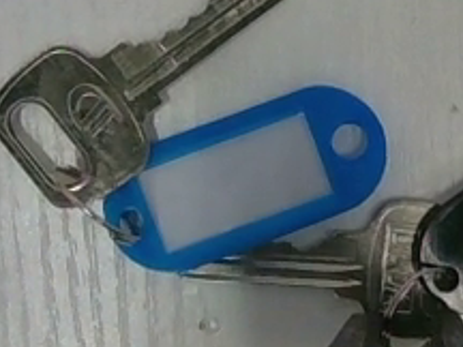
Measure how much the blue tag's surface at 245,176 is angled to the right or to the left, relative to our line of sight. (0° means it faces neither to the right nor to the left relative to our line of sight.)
Left by 3°.
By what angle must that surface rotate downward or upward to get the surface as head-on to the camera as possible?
Turn it up by 5°.
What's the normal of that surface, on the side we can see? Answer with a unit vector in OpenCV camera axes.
x=-0.07, y=0.09, z=-0.99
